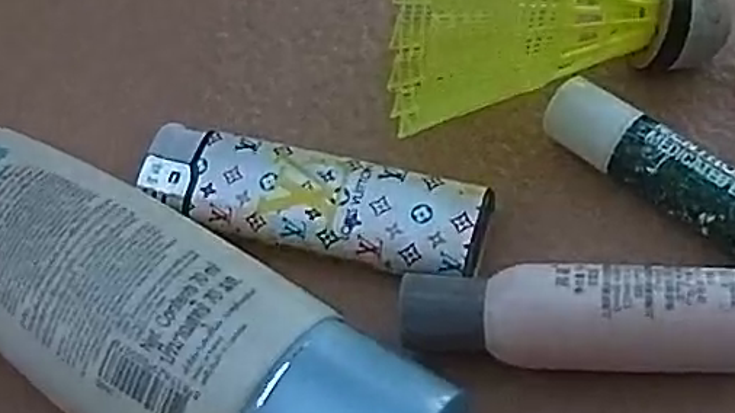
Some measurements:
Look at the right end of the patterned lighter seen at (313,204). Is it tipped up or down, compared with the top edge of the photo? Down.
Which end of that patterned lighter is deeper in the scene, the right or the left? Left.
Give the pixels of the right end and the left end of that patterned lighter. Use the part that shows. (485,249) and (143,157)
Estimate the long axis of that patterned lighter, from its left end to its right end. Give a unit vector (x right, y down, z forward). (0.92, 0.24, -0.32)
